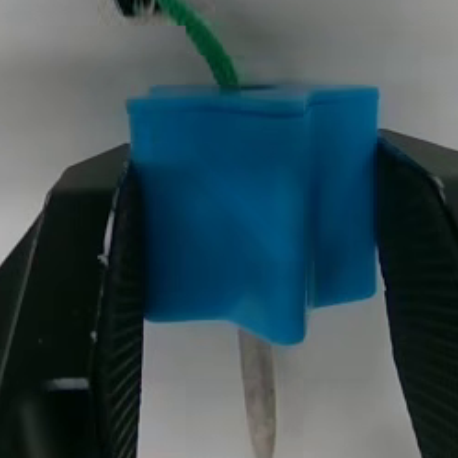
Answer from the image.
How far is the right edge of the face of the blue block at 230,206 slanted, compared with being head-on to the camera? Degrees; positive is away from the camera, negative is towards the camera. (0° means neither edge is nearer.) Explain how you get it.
Normal (right, down, forward): x=-0.17, y=0.26, z=-0.95
Result: -10

